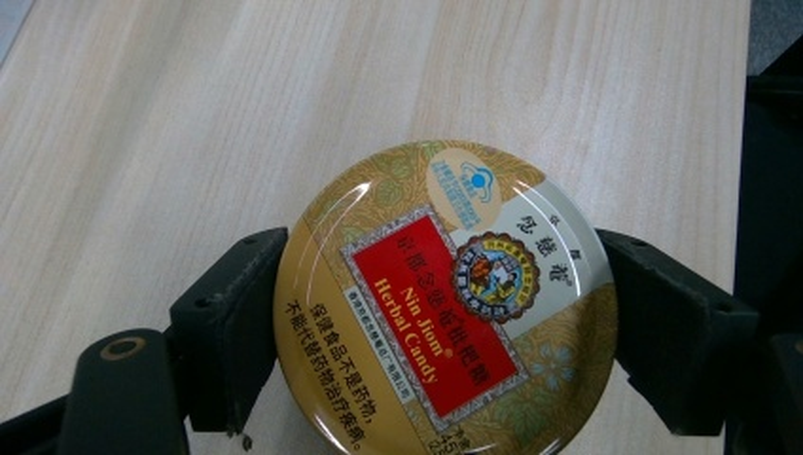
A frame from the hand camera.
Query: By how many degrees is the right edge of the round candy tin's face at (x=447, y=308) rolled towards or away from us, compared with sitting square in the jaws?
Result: 1 degree towards.
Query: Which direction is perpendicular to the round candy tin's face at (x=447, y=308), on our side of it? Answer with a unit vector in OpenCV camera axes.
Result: x=-0.03, y=-0.13, z=-0.99
